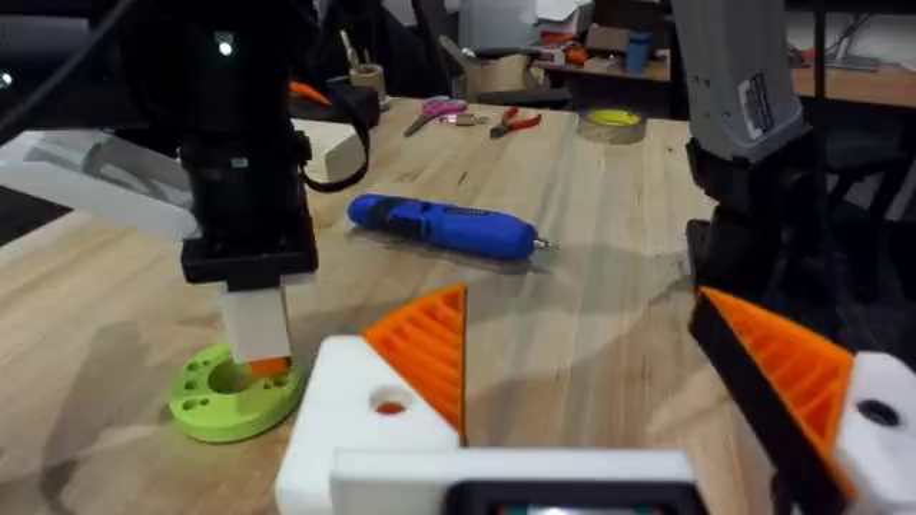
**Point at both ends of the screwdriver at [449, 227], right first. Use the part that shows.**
[549, 247] and [348, 207]

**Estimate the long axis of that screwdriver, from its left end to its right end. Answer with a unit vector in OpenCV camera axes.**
(0.91, 0.20, -0.37)

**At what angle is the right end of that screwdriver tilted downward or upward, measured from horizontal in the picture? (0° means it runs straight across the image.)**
11° downward.

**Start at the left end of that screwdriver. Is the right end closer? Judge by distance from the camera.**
Yep.

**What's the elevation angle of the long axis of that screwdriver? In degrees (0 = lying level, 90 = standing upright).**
2°.

